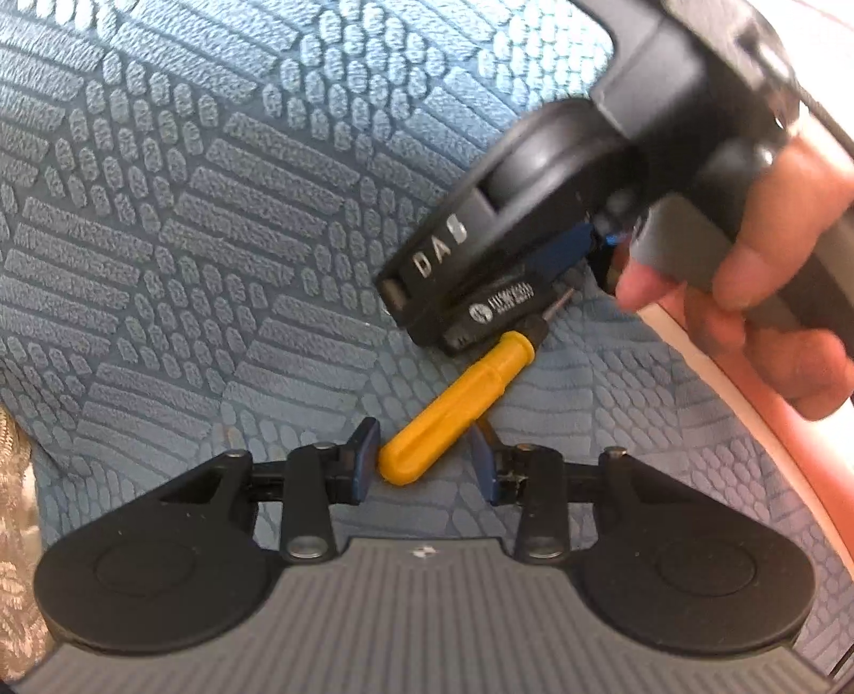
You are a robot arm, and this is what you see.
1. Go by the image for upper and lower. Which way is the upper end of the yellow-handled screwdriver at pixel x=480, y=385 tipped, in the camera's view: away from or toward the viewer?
Away from the viewer.
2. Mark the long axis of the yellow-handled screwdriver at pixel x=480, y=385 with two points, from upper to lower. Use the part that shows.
x=572, y=289 and x=384, y=478
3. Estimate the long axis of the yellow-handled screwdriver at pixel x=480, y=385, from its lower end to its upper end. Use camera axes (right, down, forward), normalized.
x=0.66, y=-0.54, z=0.52
